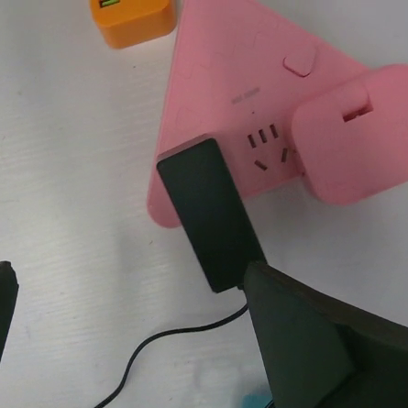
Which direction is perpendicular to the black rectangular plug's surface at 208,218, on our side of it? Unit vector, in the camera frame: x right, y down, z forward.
x=0.05, y=0.21, z=-0.98
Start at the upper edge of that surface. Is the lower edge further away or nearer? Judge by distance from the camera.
further away
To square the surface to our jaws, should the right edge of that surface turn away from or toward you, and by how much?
turn it 6 degrees away from me
